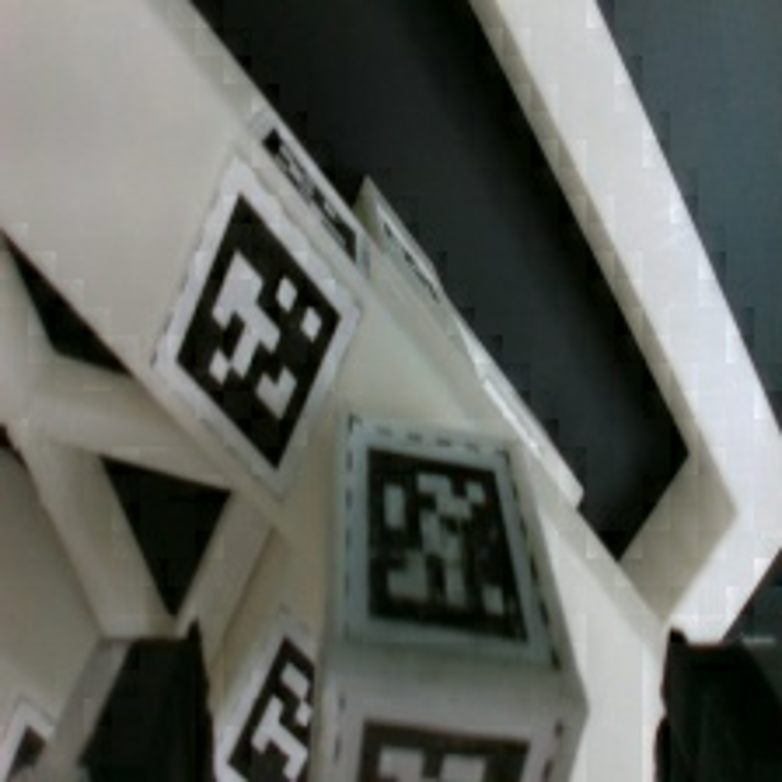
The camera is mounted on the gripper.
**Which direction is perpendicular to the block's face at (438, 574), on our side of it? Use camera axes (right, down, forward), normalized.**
x=0.14, y=-0.84, z=-0.52

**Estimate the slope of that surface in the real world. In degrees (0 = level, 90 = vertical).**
77°

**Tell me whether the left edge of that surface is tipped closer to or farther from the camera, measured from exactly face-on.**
closer

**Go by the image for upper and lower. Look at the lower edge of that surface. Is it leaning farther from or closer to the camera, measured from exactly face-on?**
closer

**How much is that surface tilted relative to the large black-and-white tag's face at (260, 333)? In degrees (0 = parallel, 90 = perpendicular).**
77°

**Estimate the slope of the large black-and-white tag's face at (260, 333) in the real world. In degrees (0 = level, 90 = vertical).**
3°

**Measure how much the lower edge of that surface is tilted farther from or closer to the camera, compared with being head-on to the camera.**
16° farther

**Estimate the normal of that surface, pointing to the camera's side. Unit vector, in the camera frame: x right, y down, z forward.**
x=0.06, y=0.32, z=-0.94

